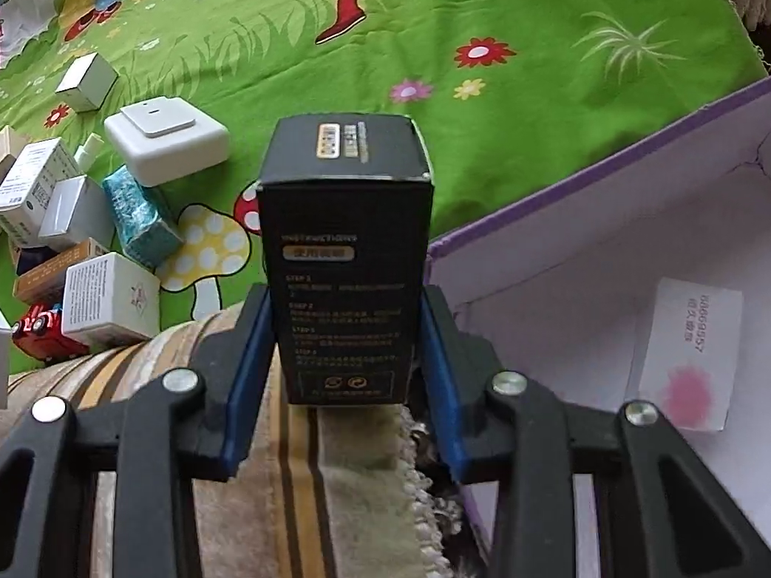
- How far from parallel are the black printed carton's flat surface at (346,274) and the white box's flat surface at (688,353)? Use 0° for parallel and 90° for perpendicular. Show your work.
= Normal (right, down, forward): [0.09, 0.65, -0.76]
Other normal: [-0.23, -0.31, -0.93]
Result: 61°
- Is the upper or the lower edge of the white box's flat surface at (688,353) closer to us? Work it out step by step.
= Normal (right, down, forward): [-0.23, -0.31, -0.93]
Result: Lower
